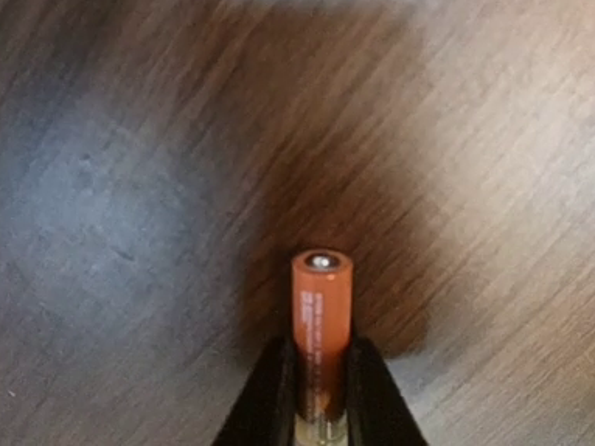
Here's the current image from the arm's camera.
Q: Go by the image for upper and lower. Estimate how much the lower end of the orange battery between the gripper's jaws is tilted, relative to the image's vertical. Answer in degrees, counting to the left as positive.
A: 2
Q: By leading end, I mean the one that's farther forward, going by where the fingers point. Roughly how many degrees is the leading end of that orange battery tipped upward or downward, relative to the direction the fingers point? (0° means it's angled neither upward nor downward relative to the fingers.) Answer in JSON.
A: {"direction": "up", "degrees": 67}
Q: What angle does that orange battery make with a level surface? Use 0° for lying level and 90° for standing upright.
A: 7°
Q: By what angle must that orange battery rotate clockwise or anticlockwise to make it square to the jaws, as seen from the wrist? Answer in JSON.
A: {"turn": "anticlockwise", "degrees": 1}
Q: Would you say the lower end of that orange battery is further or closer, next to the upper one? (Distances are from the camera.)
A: Further
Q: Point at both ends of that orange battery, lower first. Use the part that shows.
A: (x=318, y=445) and (x=324, y=251)
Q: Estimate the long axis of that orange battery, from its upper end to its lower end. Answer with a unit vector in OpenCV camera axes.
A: [-0.01, 0.96, 0.28]
